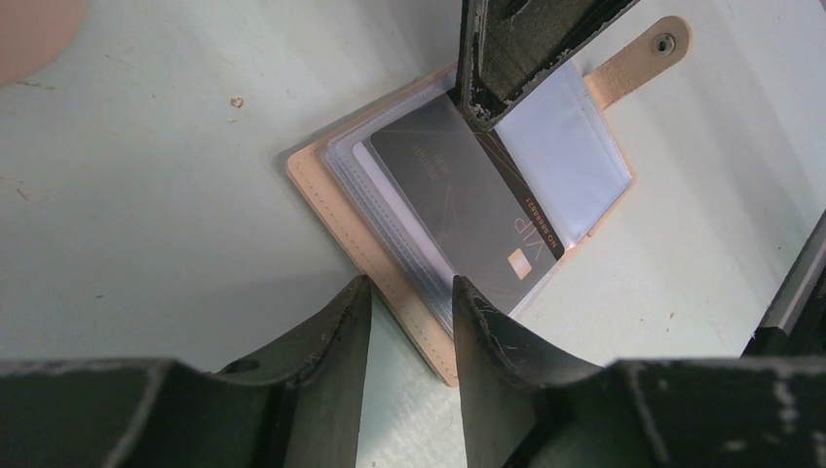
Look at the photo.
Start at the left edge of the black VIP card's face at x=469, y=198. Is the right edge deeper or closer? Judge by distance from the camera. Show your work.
Normal (right, down, forward): (0.45, -0.19, -0.87)
Result: Deeper.
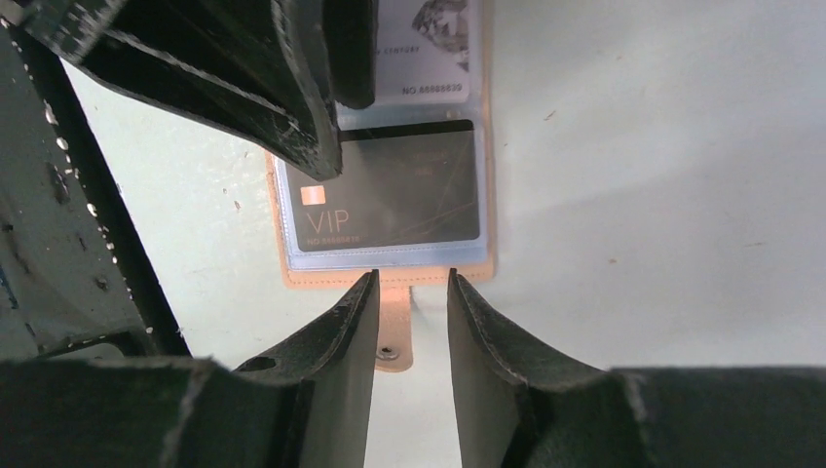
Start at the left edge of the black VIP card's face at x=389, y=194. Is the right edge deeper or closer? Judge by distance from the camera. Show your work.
Normal (right, down, forward): (-0.09, 0.24, -0.97)
Result: Closer.
